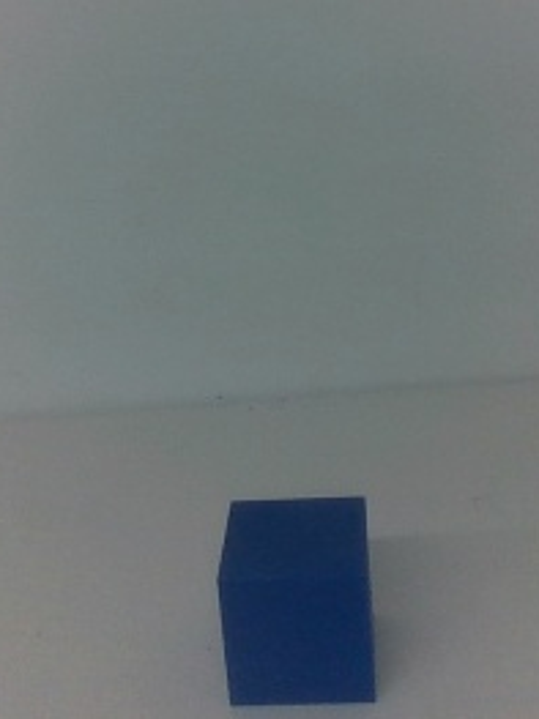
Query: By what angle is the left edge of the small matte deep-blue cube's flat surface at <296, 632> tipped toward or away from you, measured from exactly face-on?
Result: away by 1 degree
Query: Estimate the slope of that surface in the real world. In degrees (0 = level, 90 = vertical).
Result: 89 degrees
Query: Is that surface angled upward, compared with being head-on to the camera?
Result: no
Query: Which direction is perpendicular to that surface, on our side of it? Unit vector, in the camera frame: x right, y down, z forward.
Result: (-0.03, 0.40, -0.91)
